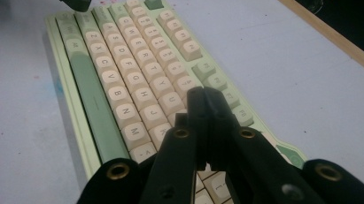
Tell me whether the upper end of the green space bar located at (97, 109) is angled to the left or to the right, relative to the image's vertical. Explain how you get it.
Ends: upper (77, 53); lower (116, 163)
Result: left

